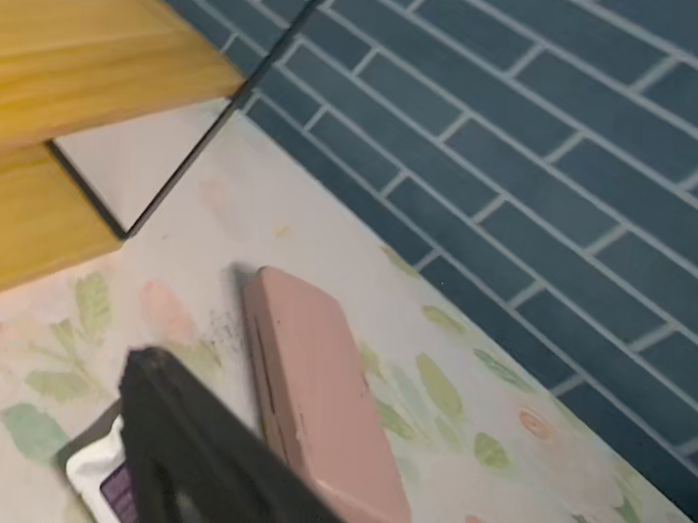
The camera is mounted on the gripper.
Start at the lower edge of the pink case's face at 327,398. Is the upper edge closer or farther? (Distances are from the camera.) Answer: farther
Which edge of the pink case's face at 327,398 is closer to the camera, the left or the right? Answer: left
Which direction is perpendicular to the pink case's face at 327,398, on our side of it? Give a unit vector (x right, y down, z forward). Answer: [0.61, -0.61, -0.51]
